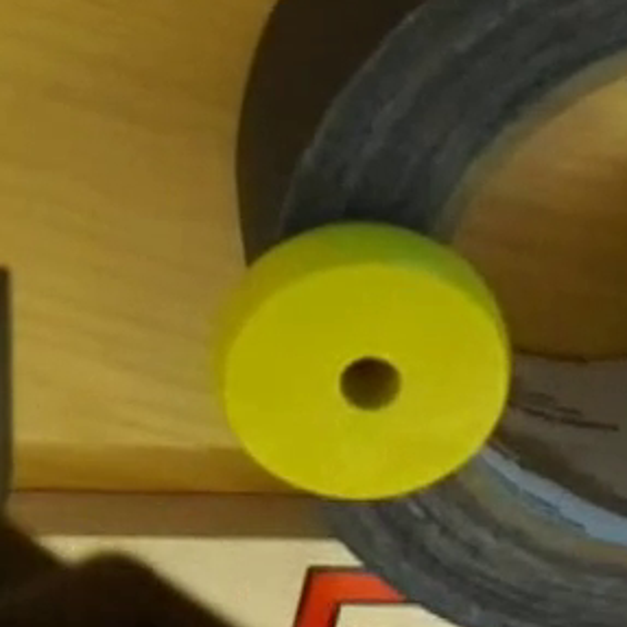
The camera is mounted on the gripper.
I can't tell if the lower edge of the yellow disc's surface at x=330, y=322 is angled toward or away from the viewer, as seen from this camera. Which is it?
away
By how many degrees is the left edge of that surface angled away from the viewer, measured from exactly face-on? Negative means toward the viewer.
-7
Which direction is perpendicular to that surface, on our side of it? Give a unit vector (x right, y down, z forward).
x=0.10, y=0.53, z=-0.84
